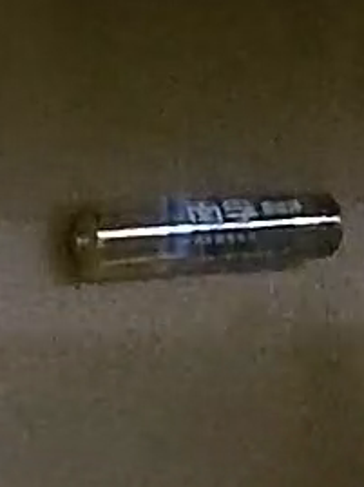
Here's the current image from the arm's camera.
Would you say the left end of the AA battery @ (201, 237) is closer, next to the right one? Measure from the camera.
yes
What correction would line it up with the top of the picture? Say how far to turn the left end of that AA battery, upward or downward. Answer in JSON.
{"turn": "up", "degrees": 4}
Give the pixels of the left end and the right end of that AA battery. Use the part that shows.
(58, 247) and (344, 227)
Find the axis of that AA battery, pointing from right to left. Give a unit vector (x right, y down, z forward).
(-0.89, 0.06, -0.44)
